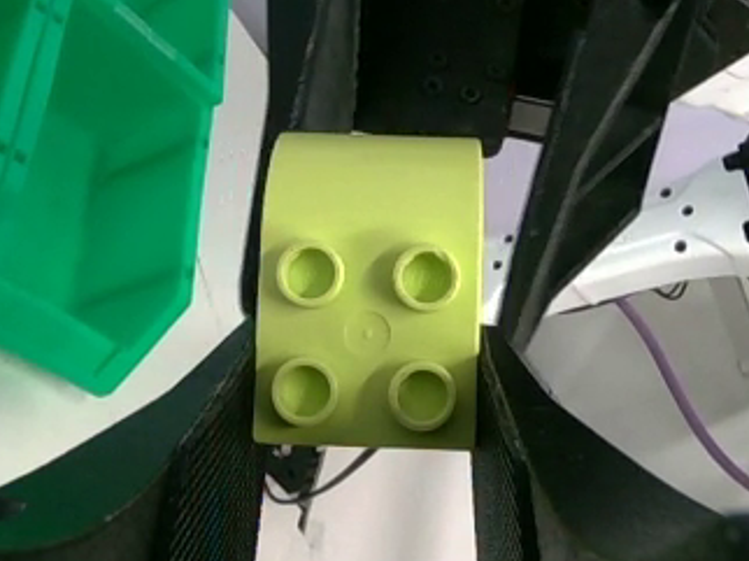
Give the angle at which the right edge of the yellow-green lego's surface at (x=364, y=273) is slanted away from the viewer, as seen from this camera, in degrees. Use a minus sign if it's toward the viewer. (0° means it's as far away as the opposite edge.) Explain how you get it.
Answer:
Normal (right, down, forward): (-0.02, -0.13, -0.99)
Result: -2
